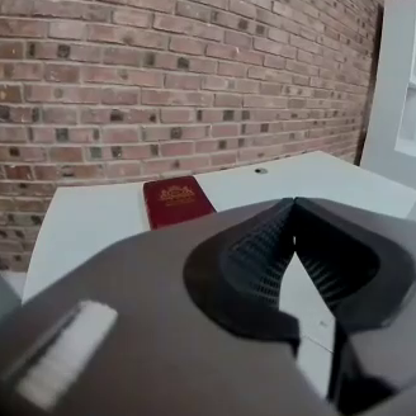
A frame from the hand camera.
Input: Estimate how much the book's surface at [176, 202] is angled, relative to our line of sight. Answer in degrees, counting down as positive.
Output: -52
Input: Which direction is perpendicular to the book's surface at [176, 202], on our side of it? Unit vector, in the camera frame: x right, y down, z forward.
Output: [-0.03, -0.77, -0.64]
